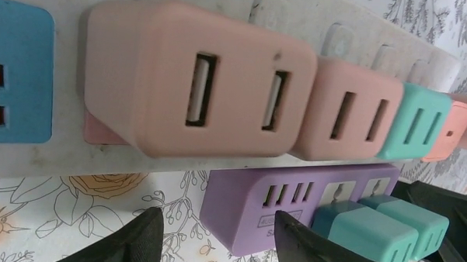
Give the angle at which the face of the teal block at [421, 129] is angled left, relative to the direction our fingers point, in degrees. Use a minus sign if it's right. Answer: -37
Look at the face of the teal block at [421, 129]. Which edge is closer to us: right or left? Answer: the left edge
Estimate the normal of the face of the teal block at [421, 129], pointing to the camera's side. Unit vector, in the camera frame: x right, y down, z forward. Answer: x=0.61, y=0.30, z=-0.74
